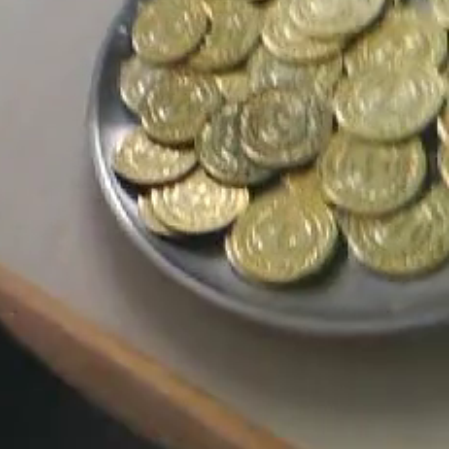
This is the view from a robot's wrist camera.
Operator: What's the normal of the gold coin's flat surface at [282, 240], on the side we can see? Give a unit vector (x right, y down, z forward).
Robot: [-0.40, -0.47, -0.79]
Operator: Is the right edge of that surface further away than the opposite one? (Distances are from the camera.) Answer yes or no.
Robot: no
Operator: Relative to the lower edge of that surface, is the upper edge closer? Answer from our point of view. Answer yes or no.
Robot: no
